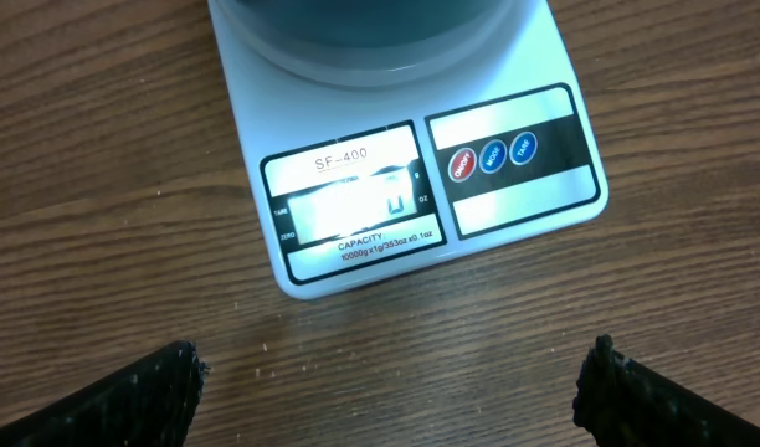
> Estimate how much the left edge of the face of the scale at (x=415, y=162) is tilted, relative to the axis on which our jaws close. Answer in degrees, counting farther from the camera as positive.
-4
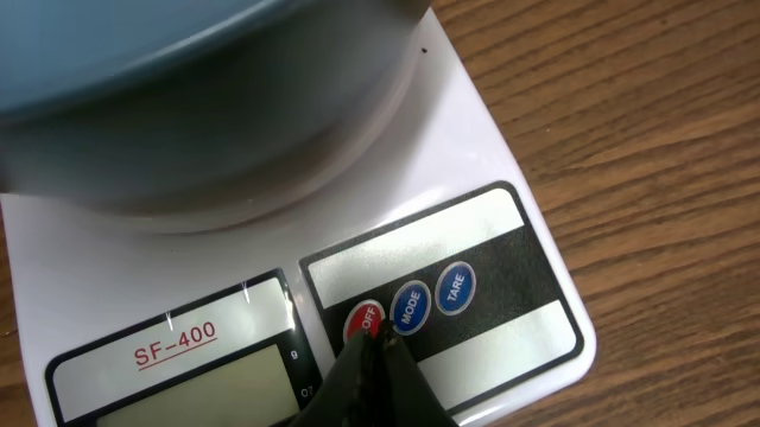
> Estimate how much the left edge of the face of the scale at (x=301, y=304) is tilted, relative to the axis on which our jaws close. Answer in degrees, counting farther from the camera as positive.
-2
